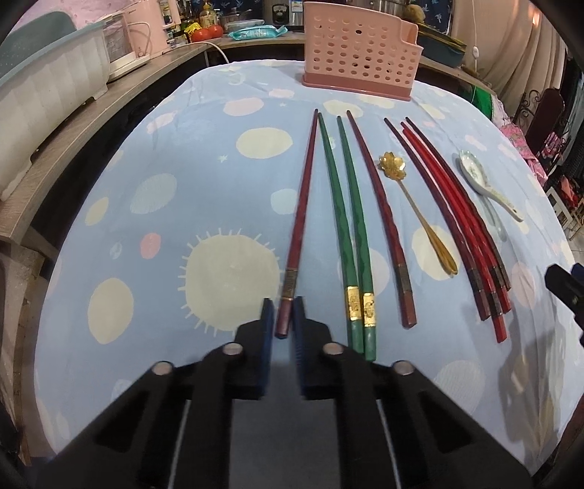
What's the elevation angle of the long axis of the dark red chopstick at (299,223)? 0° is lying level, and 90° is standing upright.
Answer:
0°
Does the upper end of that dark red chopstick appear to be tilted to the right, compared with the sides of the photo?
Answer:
yes
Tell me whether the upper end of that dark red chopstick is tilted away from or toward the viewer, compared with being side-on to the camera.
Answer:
away from the viewer
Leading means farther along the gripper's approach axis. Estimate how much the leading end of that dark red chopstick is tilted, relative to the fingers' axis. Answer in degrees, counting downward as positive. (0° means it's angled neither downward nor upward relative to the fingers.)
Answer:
-44
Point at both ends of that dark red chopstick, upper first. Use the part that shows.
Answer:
(315,109) and (280,338)
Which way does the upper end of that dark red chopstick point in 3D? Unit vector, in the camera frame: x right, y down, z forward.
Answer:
x=0.14, y=-0.85, z=0.51
